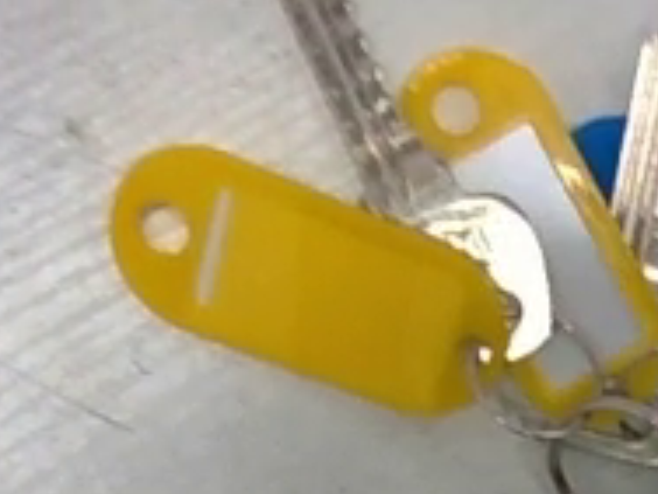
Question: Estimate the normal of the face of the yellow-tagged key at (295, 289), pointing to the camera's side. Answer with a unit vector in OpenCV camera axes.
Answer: [-0.17, 0.08, -0.98]

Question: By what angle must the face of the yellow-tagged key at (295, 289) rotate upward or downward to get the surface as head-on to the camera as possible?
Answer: Turn it 6° upward

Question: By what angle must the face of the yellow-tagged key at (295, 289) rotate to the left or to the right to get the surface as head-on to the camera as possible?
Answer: Turn it 11° to the right

